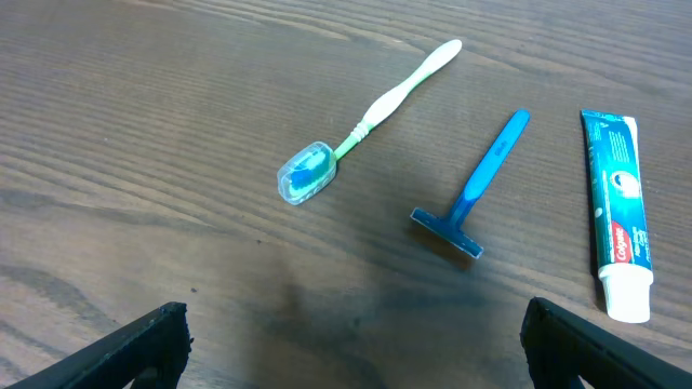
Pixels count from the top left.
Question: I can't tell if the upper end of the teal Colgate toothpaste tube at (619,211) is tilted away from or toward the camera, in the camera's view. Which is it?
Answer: away

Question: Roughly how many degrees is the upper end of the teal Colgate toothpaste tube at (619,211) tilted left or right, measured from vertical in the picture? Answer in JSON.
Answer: {"direction": "left", "degrees": 6}

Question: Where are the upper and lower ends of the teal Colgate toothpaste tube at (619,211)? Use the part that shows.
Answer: (609,105) and (630,322)

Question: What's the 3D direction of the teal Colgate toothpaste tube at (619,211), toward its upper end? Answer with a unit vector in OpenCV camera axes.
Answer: x=0.32, y=-0.79, z=0.51

